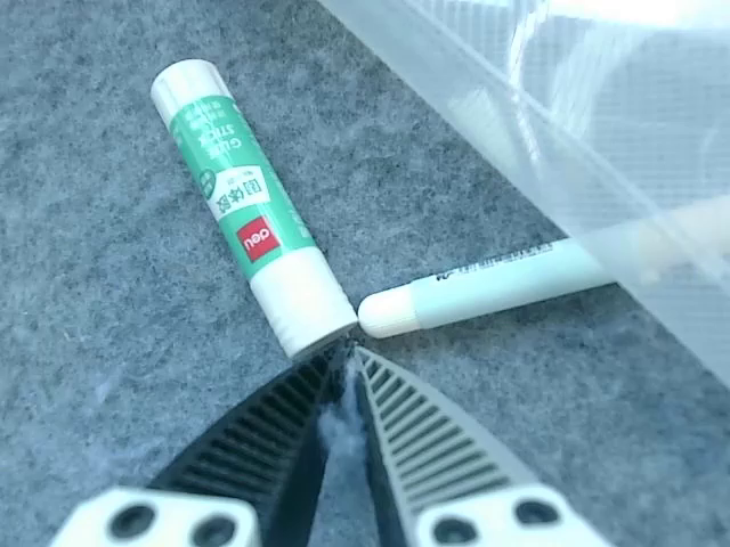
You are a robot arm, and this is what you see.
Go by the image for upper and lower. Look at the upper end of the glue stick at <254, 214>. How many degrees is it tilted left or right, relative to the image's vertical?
Left by 28°.
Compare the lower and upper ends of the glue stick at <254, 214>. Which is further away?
Upper.
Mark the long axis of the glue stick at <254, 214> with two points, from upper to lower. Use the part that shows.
<173, 64> and <325, 346>
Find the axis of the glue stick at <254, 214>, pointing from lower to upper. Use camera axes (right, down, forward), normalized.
(-0.49, -0.86, 0.15)
